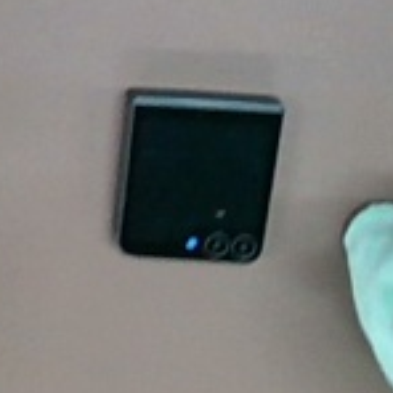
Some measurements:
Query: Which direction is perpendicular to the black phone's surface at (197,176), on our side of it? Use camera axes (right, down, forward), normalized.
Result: (0.18, 0.39, -0.90)
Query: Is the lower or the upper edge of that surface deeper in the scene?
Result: lower
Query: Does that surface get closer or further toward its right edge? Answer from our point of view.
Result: further
